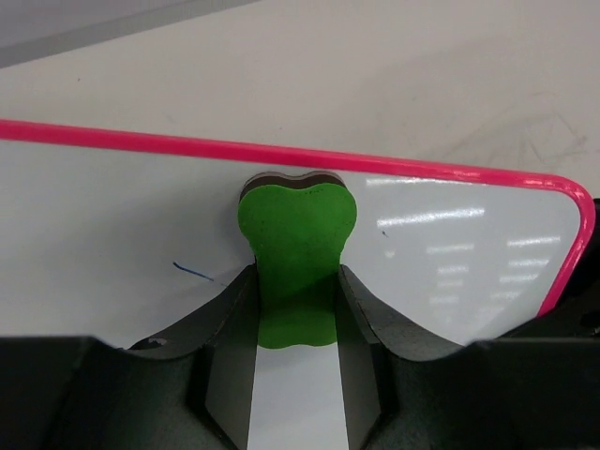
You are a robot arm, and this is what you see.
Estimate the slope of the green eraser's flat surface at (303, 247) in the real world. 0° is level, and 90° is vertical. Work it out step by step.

Normal (right, down, forward): x=0.09, y=0.39, z=-0.92
Up: x=0.10, y=-0.20, z=-0.98
Result: 34 degrees.

